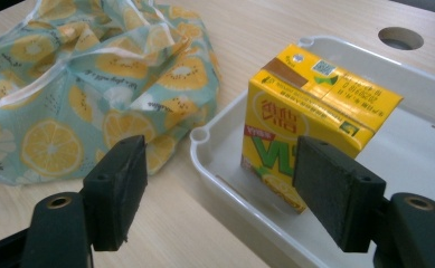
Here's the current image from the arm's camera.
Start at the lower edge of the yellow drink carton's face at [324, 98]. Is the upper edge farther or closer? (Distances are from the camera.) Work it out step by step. Normal (right, down, forward): (-0.07, -0.51, -0.86)
Result: Farther
